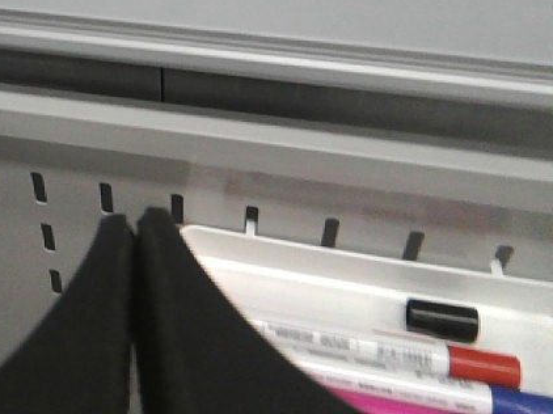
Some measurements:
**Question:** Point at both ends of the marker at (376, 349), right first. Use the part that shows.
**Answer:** (520, 372) and (250, 327)

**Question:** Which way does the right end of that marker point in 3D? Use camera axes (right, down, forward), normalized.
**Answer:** [0.99, 0.10, -0.02]

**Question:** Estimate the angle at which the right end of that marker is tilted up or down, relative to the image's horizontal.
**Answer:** down by 10°

